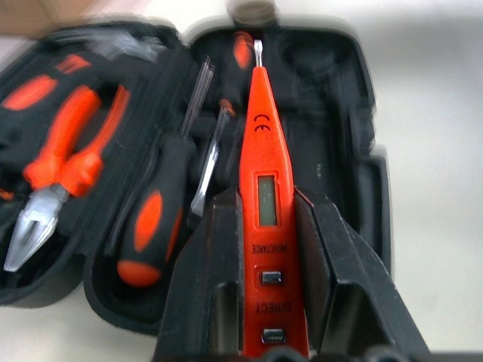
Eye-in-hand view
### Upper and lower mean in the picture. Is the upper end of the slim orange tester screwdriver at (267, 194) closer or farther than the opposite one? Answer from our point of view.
Farther.

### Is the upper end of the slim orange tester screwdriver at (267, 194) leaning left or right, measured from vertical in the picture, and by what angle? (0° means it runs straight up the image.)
Left by 4°.

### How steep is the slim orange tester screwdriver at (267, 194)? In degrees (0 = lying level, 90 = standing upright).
5°.

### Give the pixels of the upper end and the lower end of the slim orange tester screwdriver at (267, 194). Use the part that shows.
(257, 40) and (276, 356)

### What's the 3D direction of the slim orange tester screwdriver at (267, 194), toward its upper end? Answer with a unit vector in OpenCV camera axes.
x=-0.01, y=-0.88, z=0.48

